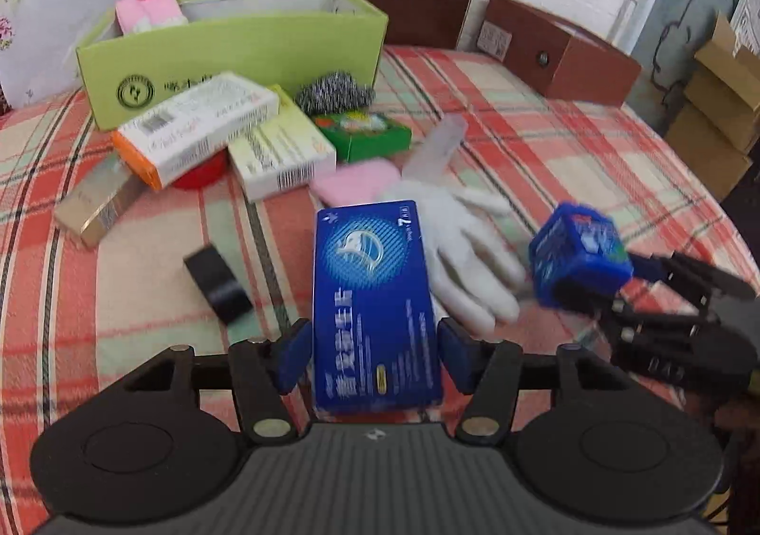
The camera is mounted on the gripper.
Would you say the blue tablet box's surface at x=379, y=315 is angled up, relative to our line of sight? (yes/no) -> yes
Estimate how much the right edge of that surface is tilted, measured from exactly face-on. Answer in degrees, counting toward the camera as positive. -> 6
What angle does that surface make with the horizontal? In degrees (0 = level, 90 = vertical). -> 18°
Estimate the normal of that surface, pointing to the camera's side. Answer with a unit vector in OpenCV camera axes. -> [-0.09, -0.47, -0.88]
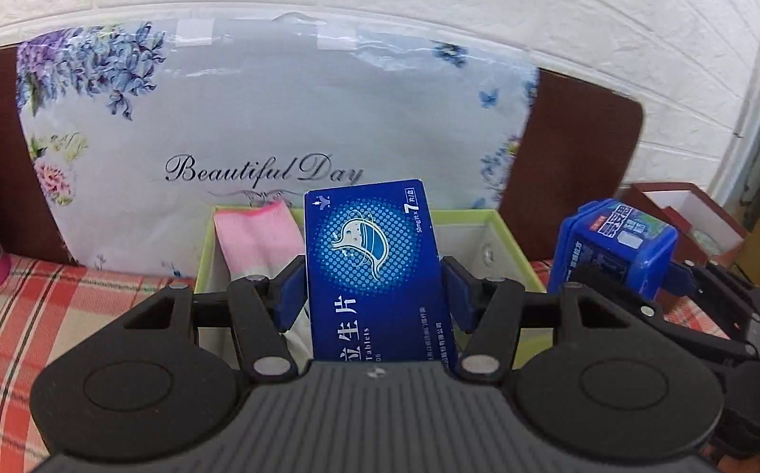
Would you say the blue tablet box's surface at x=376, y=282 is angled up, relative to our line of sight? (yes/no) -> yes
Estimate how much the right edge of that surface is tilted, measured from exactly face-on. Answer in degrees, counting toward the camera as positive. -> 0
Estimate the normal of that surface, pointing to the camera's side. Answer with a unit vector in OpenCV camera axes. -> [0.00, -0.34, -0.94]
